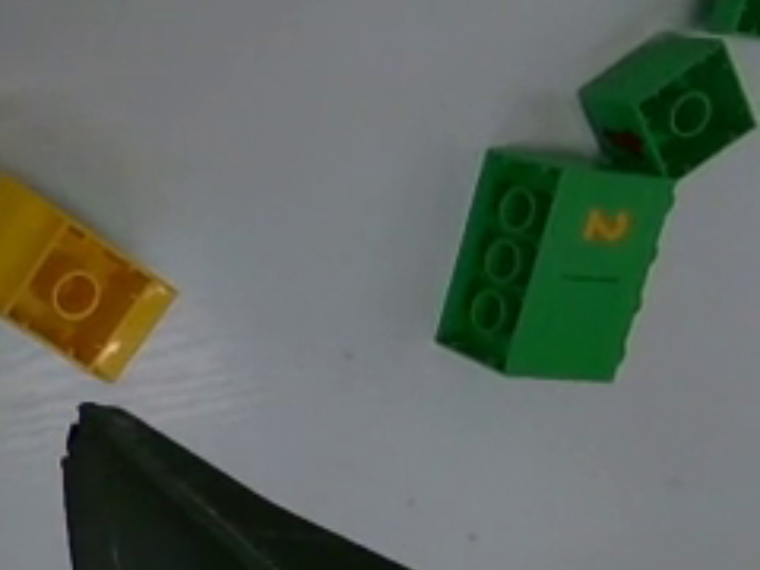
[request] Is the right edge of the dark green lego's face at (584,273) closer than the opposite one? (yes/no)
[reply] No
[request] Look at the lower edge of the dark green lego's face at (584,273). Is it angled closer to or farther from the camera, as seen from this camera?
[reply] Farther from the camera
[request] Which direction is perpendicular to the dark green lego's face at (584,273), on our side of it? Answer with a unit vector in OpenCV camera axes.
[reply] [0.57, 0.28, -0.77]
